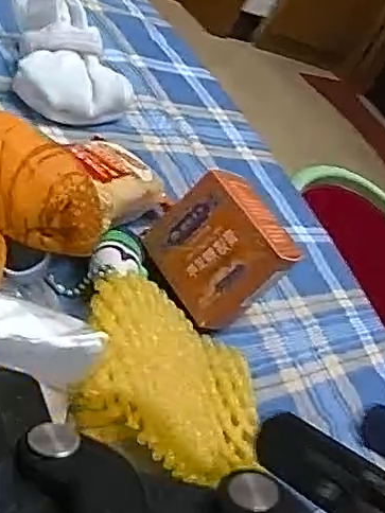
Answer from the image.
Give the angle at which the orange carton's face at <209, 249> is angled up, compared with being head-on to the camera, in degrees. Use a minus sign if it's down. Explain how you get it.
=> Normal (right, down, forward): x=-0.40, y=0.03, z=-0.92
Result: -2
